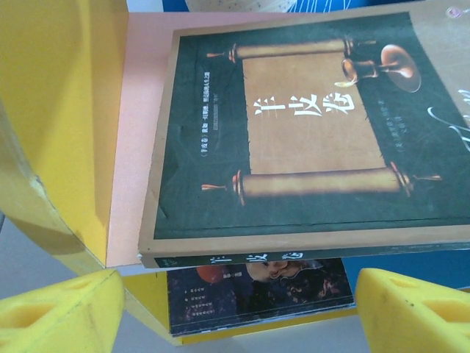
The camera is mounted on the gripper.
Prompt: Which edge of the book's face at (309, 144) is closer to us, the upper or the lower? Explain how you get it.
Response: Normal (right, down, forward): [-0.06, -0.54, -0.84]
Result: the lower edge

